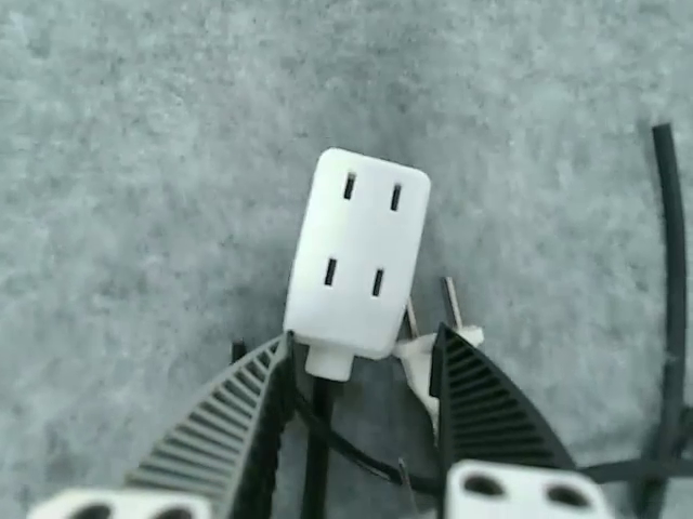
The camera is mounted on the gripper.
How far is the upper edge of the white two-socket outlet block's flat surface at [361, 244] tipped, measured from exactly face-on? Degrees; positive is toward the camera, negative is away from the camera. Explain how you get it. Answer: Normal (right, down, forward): (0.03, -0.06, -1.00)
Result: -5
